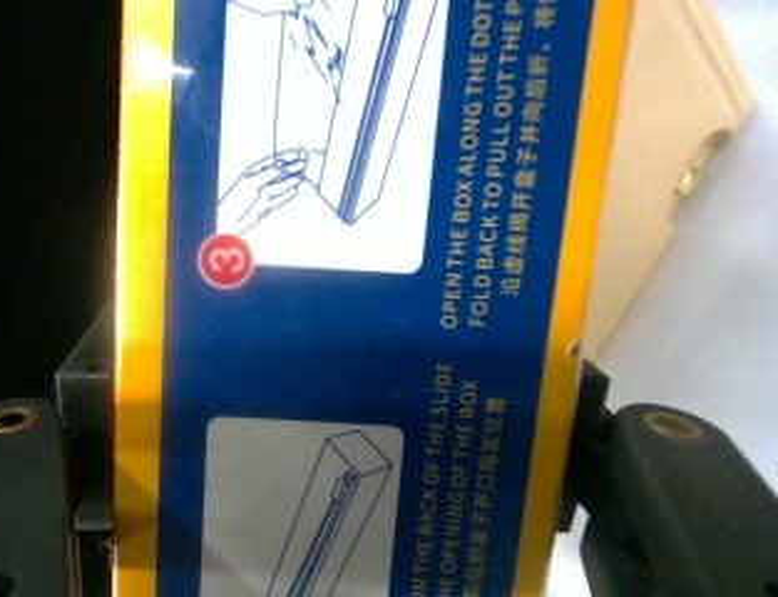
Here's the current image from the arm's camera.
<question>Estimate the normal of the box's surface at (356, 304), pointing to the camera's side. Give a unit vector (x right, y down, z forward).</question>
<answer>[0.21, 0.17, -0.96]</answer>
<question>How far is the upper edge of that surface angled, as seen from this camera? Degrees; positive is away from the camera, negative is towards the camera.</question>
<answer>-10</answer>
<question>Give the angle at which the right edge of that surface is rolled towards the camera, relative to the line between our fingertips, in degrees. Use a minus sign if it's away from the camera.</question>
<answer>3</answer>
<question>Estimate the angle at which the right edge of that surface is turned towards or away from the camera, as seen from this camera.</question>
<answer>9° away from the camera.</answer>
